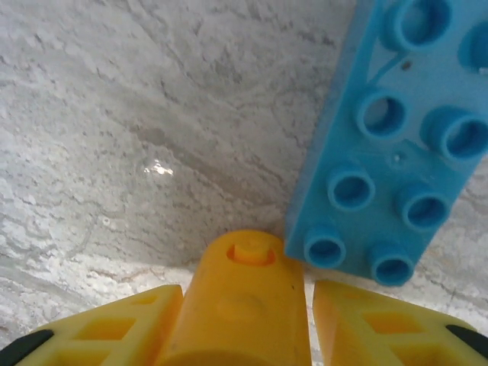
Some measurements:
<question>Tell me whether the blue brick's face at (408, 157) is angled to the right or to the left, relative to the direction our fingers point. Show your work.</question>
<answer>Normal (right, down, forward): [-0.14, 0.38, -0.91]
Fingers: [0.00, -0.42, 0.91]
Result: To the left</answer>
